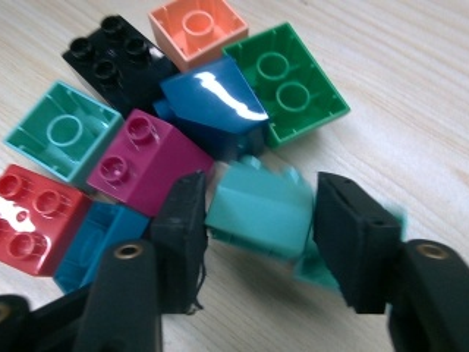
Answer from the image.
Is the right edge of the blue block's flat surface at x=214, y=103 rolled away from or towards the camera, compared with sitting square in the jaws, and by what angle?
1 degree away from the camera.
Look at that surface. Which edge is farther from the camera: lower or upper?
The upper edge.
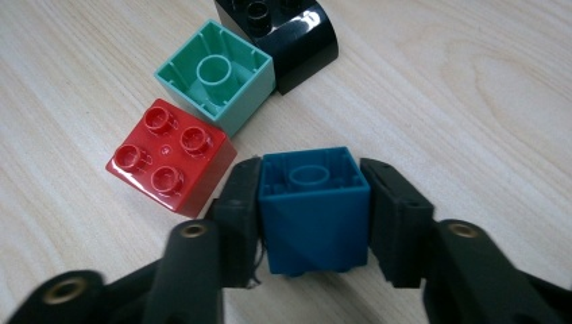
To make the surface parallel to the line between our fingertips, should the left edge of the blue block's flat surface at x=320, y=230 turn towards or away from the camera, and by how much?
Turn it 2 degrees away from the camera.
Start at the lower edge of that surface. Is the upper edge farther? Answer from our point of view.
No.
